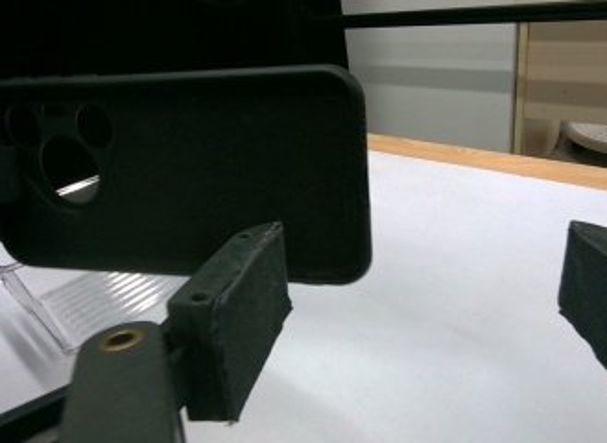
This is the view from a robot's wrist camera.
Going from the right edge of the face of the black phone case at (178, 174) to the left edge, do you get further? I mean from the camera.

yep

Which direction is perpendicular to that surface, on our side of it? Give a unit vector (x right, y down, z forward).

[-0.43, 0.19, -0.88]

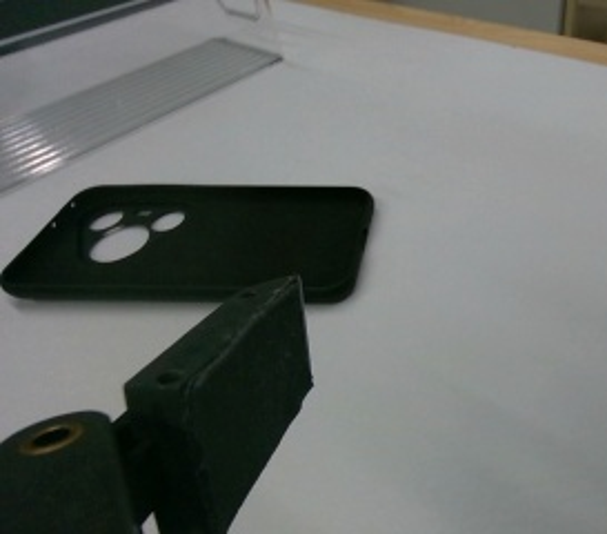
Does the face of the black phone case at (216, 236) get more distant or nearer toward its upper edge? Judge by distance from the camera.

more distant

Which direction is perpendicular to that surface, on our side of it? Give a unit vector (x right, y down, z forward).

[-0.26, -0.70, -0.67]

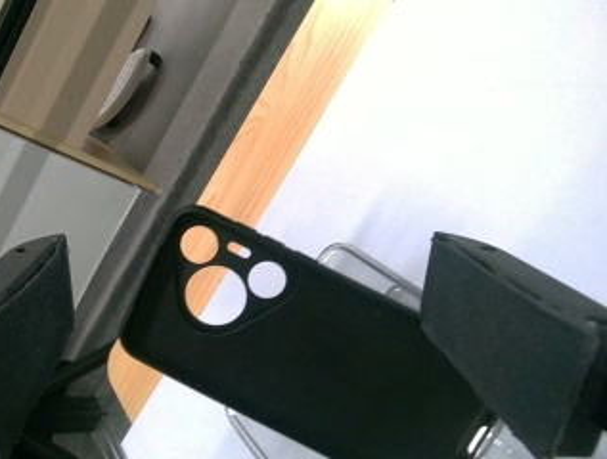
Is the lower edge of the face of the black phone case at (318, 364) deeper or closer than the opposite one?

deeper

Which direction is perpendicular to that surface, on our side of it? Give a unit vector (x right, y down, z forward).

[0.11, 0.11, -0.99]

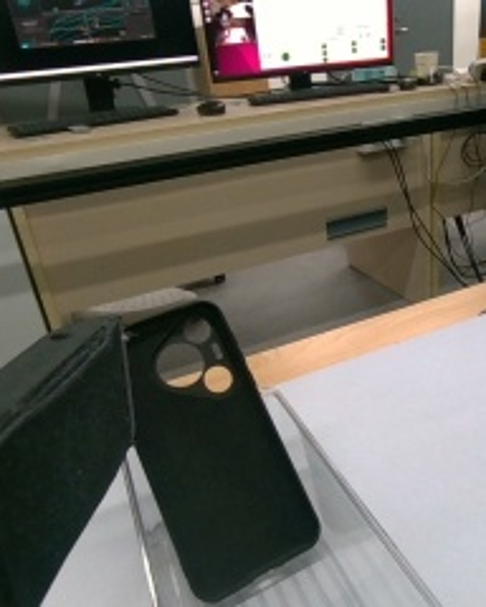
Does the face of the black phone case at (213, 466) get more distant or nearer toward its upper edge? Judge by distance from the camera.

more distant

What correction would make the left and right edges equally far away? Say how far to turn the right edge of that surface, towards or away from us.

turn it 3° towards us

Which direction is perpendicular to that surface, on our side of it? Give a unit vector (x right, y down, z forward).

[0.11, -0.41, -0.91]

